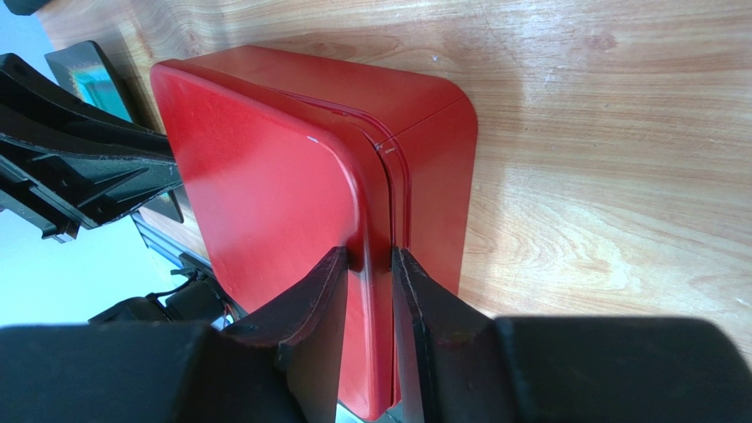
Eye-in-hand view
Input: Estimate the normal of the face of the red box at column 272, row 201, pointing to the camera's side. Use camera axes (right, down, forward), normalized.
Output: x=-0.69, y=0.43, z=-0.59
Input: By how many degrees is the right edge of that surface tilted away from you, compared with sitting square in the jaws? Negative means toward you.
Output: -44
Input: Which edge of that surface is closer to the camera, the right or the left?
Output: Right
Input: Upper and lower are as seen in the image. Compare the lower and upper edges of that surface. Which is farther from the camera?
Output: Lower
